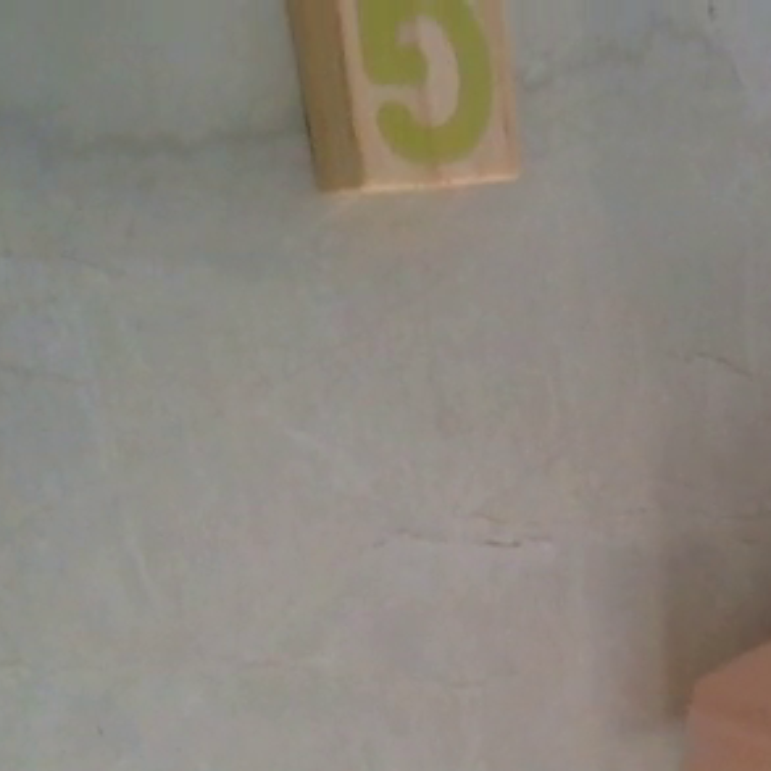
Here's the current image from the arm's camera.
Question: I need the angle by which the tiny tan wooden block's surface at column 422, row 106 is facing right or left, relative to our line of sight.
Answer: 33° right

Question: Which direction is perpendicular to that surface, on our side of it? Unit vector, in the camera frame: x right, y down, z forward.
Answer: x=0.50, y=0.04, z=-0.87

